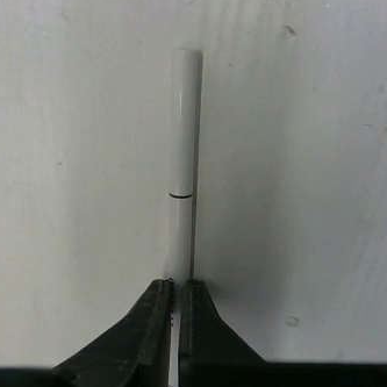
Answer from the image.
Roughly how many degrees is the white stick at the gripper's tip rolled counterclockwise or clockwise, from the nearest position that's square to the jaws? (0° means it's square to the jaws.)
clockwise by 4 degrees
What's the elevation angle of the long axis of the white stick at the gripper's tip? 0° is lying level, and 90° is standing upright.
0 degrees
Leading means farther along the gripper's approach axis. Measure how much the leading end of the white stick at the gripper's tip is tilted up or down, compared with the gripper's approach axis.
up by 66 degrees
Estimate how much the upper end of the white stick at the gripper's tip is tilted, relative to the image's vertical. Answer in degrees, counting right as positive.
2
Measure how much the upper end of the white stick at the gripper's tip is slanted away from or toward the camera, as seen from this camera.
toward by 20 degrees
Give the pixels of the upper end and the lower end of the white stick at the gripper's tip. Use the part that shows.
(187, 49) and (178, 293)
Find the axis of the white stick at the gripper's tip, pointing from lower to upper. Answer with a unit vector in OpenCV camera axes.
x=0.05, y=-0.93, z=-0.35
